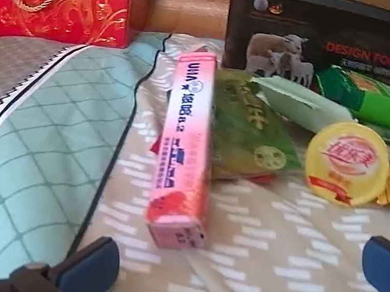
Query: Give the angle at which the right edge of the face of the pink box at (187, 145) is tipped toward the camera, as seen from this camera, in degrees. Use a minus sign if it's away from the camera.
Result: 13
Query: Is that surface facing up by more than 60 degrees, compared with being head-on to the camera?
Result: nope
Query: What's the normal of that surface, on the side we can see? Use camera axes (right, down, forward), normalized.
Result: (-0.15, -0.67, -0.73)
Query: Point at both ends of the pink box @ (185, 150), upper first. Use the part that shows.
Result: (201, 51) and (173, 248)
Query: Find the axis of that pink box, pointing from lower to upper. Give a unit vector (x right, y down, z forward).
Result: (0.09, -0.75, 0.65)
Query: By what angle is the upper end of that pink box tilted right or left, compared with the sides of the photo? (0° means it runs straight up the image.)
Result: right by 8 degrees
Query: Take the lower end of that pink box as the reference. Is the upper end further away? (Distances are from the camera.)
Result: yep
